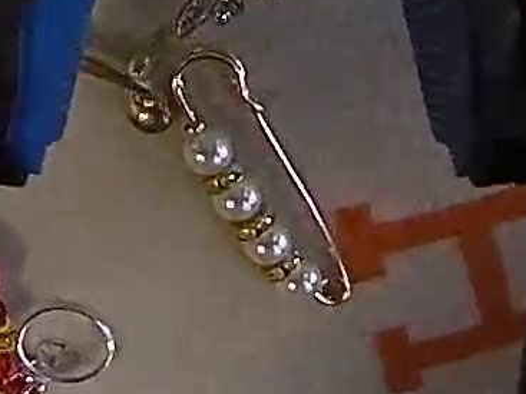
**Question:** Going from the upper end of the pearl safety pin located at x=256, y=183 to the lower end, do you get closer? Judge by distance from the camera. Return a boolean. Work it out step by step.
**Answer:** Ends: lower x=331, y=309; upper x=185, y=54
Axis, upper to lower (right, down, forward): x=0.43, y=0.82, z=0.38
Result: False

